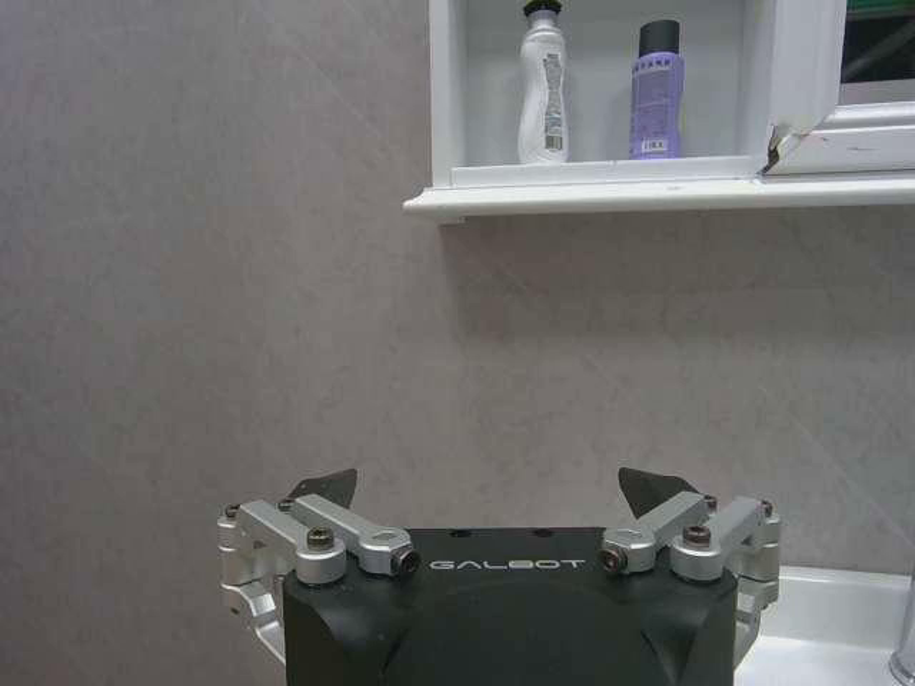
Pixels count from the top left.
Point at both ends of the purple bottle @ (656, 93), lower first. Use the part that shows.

(652, 158) and (662, 21)

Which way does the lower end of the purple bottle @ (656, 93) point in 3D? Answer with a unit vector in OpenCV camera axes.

(-0.04, 0.99, 0.11)

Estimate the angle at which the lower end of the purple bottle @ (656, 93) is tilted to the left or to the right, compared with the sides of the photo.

left by 4°

